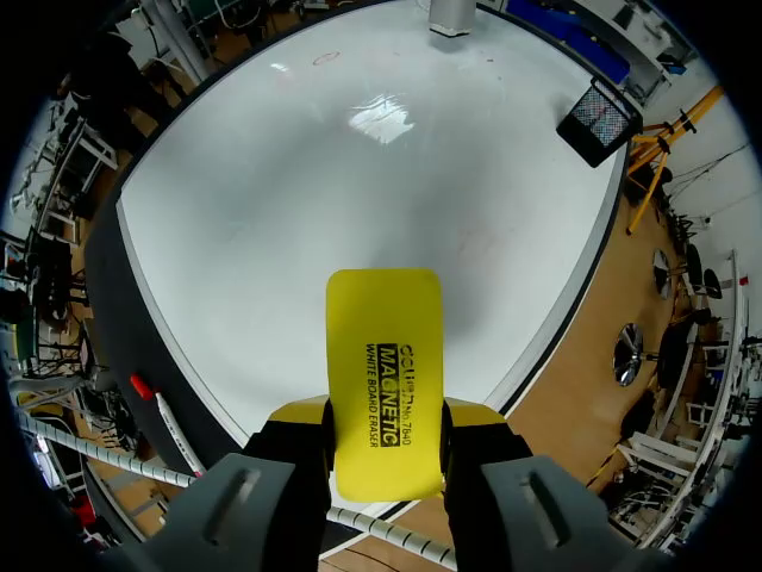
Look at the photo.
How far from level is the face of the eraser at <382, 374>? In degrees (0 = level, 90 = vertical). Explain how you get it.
Normal (right, down, forward): (0.01, -0.25, -0.97)
Up: (-0.03, -0.15, -0.99)
Result: 6 degrees.
